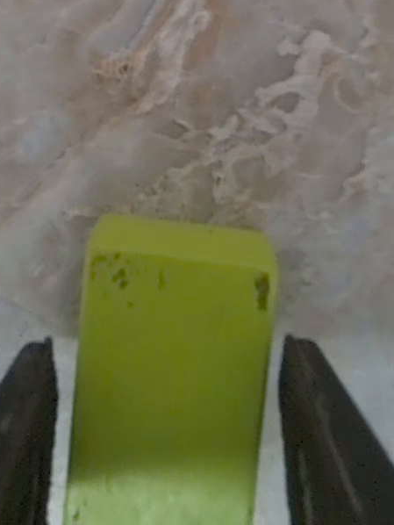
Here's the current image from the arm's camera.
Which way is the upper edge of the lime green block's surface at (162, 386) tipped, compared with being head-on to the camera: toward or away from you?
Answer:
Toward me.
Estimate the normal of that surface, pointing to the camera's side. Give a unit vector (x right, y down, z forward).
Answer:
[0.00, 0.35, -0.94]
